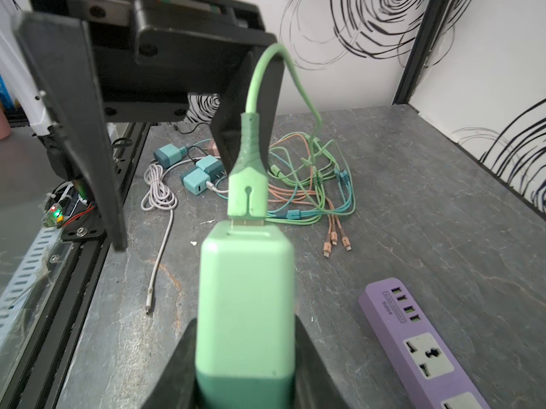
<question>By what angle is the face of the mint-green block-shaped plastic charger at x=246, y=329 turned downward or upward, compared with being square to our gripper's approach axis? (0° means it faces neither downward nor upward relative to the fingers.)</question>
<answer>28° upward.</answer>
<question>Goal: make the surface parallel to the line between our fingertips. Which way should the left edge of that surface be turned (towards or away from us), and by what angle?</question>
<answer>Turn it 3° towards us.</answer>
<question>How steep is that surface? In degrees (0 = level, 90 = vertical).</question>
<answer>46°.</answer>
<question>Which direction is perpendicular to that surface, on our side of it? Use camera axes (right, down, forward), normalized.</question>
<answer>[0.09, 0.04, -1.00]</answer>
